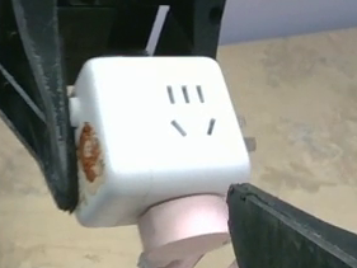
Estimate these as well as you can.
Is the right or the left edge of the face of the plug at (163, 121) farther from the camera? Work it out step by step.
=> Normal (right, down, forward): x=0.36, y=-0.40, z=-0.84
Result: right
